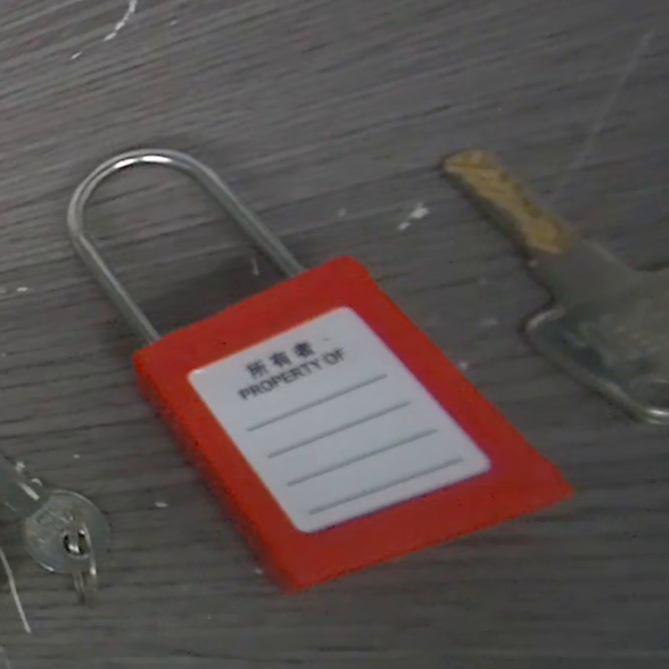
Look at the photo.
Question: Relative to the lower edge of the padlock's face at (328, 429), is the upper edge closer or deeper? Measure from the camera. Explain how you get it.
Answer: Normal (right, down, forward): [0.13, -0.32, -0.94]
Result: deeper

